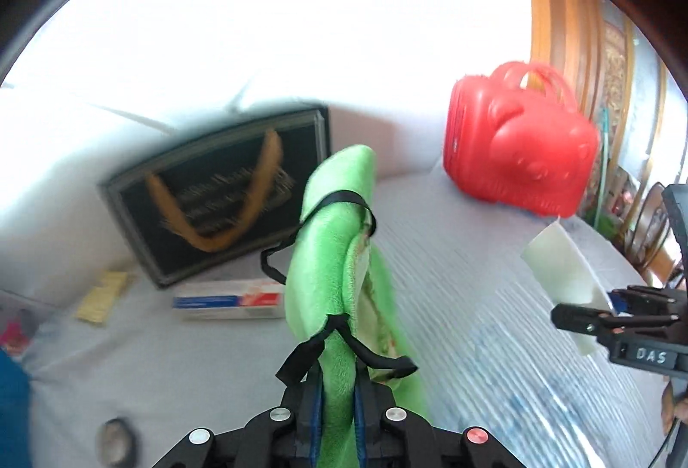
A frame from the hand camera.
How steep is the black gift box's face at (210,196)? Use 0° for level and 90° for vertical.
88 deg

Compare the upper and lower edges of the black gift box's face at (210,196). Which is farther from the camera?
Lower

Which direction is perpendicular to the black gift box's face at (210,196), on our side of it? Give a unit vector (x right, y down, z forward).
(0.42, 0.51, -0.75)

